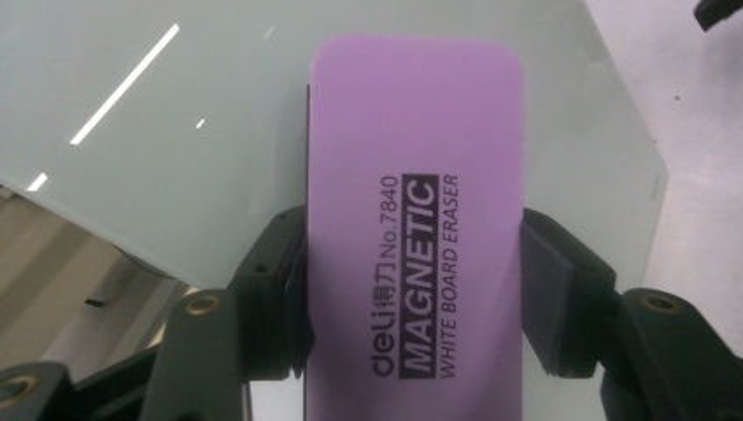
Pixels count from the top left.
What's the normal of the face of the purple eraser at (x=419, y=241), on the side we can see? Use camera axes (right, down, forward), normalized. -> [0.08, -0.05, -1.00]
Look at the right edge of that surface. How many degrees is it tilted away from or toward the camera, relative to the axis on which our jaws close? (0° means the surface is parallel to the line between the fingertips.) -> 5 degrees away
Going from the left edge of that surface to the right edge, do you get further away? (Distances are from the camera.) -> Yes
